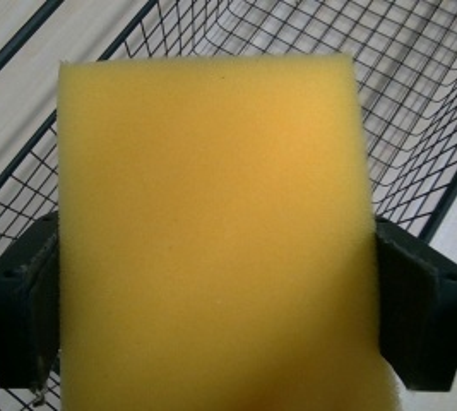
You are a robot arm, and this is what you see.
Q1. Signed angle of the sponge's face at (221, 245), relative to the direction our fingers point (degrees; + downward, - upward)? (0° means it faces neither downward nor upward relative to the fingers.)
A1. -22

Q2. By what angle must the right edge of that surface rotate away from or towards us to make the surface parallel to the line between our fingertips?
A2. turn it 2 deg towards us

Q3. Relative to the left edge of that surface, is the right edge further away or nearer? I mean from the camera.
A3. further away

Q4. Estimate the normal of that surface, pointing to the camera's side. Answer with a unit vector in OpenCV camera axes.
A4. (0.17, -0.07, -0.98)

